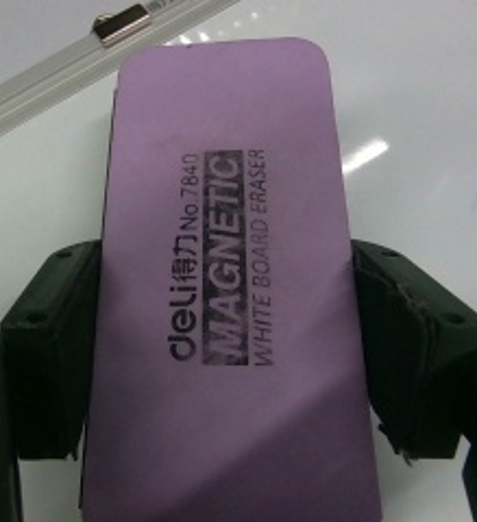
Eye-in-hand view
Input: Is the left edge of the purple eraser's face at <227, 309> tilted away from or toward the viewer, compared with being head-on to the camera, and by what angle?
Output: 2° toward the viewer
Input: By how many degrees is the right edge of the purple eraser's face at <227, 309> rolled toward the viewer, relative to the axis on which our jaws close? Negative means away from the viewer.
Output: 4
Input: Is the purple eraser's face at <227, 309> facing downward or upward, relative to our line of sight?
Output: upward
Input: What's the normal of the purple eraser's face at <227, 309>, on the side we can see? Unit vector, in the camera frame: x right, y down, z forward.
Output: x=0.06, y=-0.29, z=-0.96
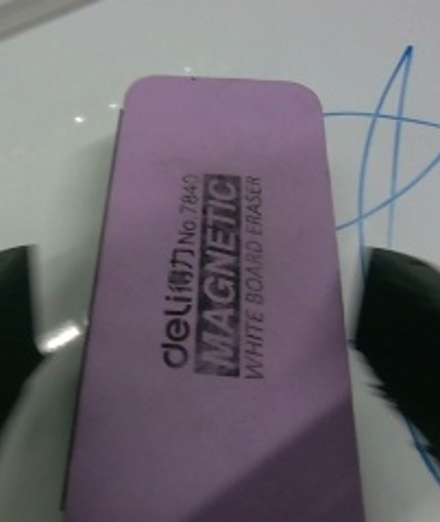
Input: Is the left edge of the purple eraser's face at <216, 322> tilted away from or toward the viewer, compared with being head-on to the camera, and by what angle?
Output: 8° toward the viewer
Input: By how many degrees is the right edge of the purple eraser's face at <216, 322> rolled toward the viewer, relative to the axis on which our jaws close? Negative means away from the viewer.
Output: 0
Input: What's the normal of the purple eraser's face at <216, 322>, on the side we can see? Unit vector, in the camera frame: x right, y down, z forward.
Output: x=0.13, y=-0.40, z=-0.91
